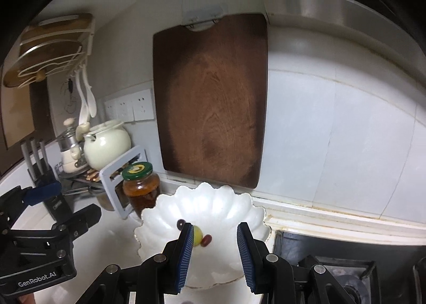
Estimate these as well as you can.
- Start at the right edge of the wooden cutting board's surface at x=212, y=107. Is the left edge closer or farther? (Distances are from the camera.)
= farther
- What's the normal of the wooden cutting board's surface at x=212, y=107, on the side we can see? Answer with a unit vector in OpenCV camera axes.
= [-0.40, 0.35, -0.85]
